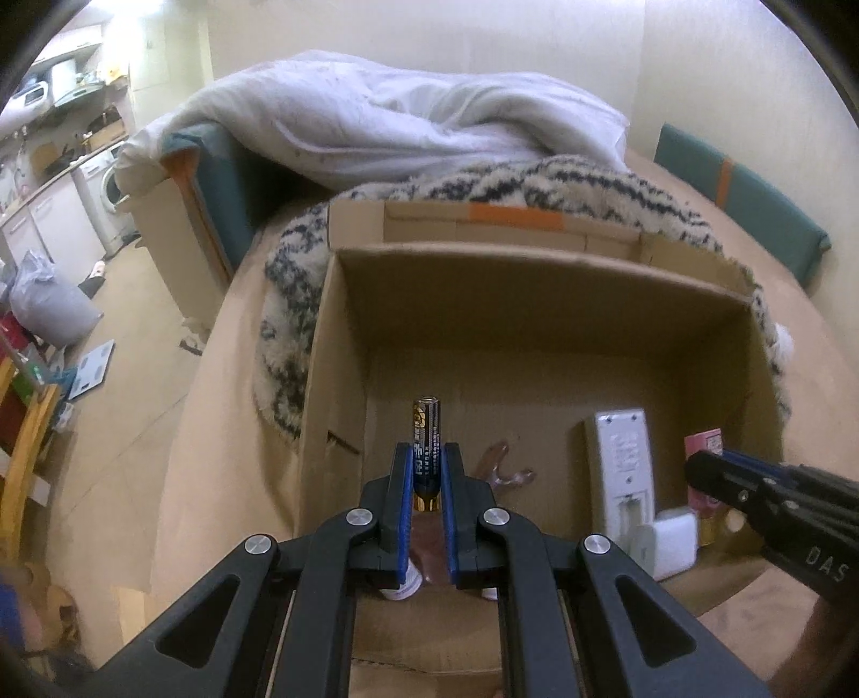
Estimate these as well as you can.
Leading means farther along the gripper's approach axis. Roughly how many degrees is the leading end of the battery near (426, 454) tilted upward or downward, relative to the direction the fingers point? up by 65 deg
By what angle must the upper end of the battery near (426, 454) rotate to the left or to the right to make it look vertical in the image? 0 deg
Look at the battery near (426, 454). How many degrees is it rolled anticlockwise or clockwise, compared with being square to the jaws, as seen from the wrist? 0 deg
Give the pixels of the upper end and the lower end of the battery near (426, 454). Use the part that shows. (426, 397) and (426, 511)
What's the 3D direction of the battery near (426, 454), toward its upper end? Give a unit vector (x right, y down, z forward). [0.00, -0.98, 0.21]
